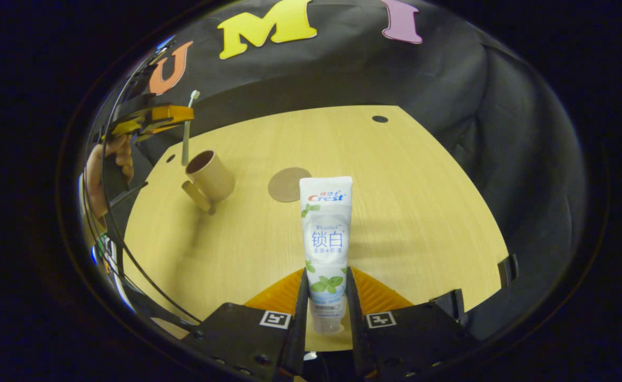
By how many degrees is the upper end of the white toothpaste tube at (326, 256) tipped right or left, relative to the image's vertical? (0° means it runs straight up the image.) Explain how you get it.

Ends: upper (324, 177); lower (330, 333)
Result: Left by 2°

